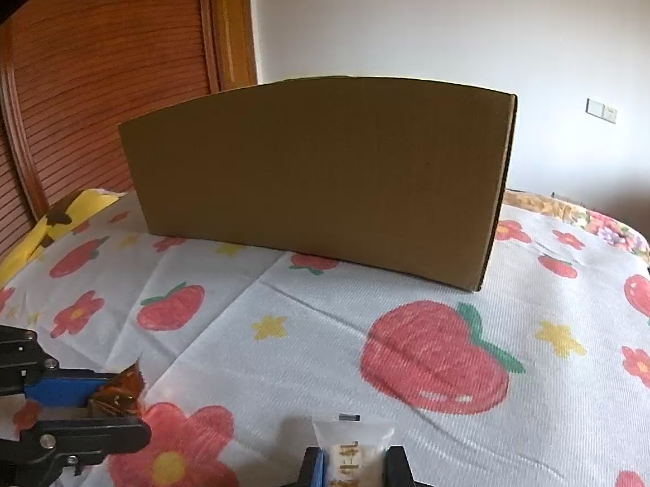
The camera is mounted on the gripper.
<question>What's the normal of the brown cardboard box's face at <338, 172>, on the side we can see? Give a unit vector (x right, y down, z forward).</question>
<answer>(-0.44, 0.48, -0.76)</answer>
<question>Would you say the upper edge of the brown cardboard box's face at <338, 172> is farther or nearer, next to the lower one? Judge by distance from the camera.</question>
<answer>nearer</answer>
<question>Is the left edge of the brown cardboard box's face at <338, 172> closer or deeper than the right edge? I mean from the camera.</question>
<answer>deeper</answer>
